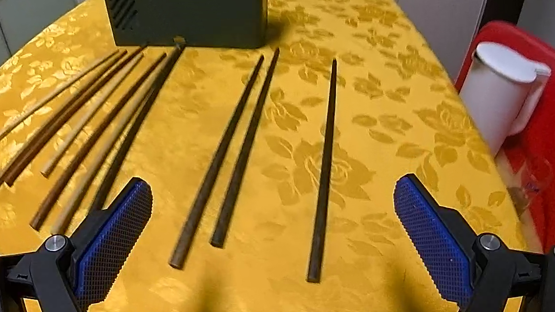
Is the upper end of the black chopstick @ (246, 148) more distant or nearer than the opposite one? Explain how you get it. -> Ends: upper (278, 49); lower (215, 246)
Axis, lower to upper (right, down, forward): x=0.15, y=-0.74, z=0.66
Result: More distant
